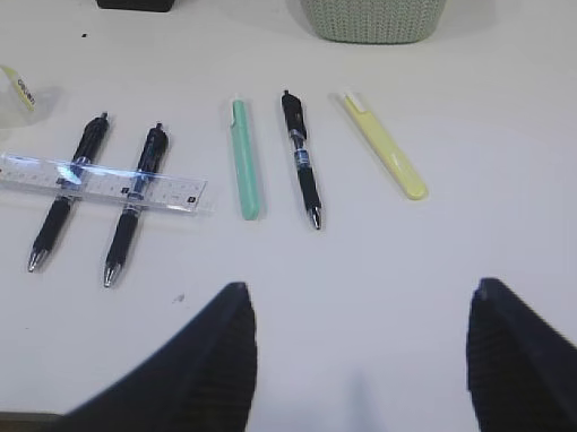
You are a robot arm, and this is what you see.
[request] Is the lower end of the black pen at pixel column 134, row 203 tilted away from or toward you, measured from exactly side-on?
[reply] Toward me.
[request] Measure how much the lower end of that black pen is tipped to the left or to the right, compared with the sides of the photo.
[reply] 19° to the left.
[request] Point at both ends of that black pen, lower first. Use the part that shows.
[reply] column 105, row 287 and column 161, row 124
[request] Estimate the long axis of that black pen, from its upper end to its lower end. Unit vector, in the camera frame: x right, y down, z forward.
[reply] [-0.10, 0.82, -0.56]
